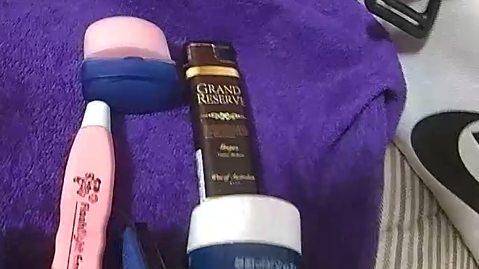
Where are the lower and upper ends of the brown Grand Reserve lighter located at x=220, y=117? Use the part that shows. x=230, y=196 and x=206, y=39
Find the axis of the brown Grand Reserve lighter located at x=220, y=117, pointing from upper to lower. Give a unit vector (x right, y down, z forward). [0.15, 0.87, -0.47]
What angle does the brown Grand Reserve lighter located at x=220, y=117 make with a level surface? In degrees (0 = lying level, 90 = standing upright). 0 deg
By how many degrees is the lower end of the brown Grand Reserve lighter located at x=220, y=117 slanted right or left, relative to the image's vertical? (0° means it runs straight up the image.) right by 9 deg
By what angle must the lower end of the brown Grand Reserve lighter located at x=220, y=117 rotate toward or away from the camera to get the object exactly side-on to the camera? turn it away from the camera by 32 deg
